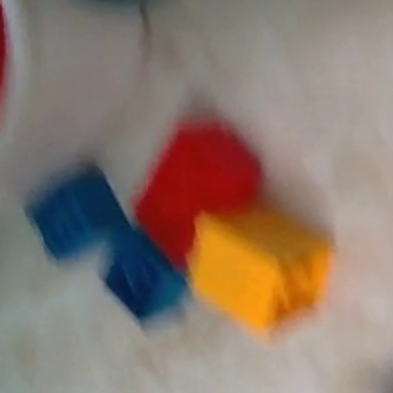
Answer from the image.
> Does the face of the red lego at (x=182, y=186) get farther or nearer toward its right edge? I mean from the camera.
nearer
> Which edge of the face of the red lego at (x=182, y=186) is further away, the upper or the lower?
lower
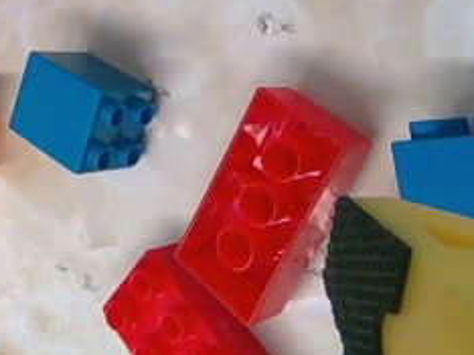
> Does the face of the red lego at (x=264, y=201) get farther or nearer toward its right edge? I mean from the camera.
nearer
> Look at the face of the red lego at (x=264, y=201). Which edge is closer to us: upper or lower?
upper
